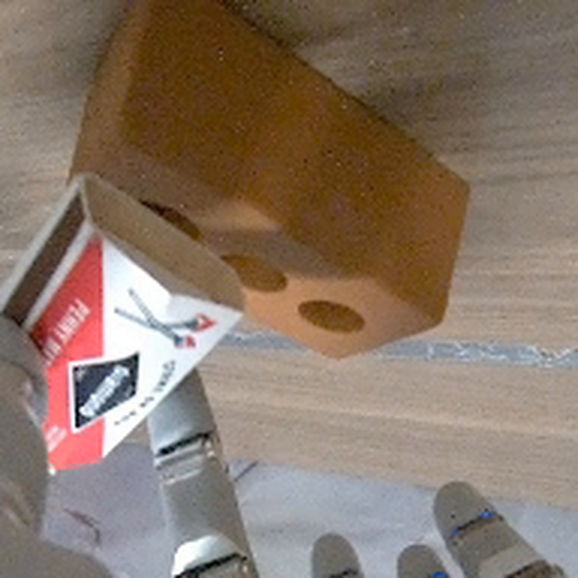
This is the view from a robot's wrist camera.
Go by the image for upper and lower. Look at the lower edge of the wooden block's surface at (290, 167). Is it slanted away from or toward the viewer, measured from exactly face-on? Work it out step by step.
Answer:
Normal (right, down, forward): (0.51, -0.21, -0.83)
Result: toward
